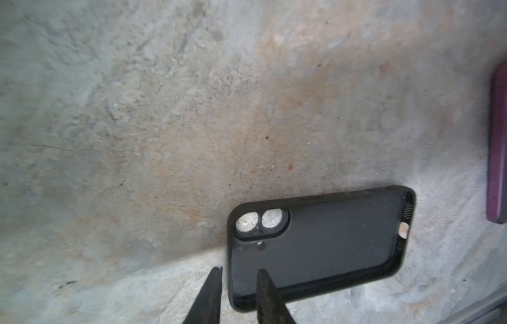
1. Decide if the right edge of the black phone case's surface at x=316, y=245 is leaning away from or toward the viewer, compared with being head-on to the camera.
Away.
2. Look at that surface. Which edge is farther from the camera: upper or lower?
Lower.
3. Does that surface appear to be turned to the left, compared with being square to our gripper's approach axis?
No.
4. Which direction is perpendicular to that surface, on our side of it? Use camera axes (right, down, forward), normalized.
(0.31, 0.15, -0.94)
